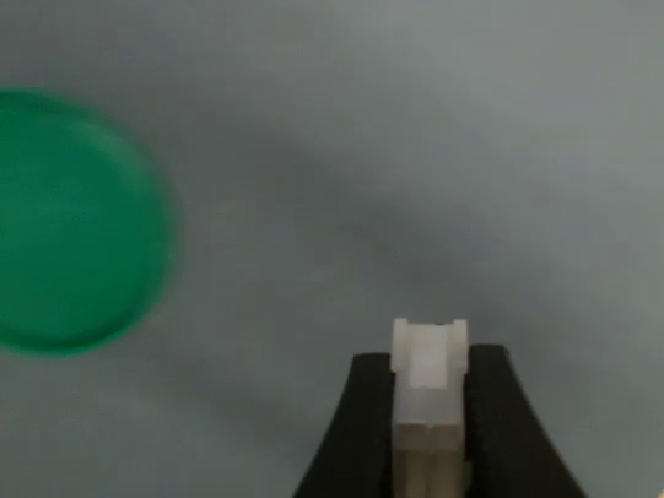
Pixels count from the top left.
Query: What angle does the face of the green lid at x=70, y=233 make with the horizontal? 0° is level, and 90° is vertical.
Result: 1°
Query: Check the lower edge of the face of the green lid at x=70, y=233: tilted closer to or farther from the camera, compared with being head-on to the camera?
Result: Farther
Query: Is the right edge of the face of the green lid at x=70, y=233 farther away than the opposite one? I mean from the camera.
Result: No
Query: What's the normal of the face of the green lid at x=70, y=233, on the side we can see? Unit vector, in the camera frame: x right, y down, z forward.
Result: (-0.10, 0.31, -0.95)
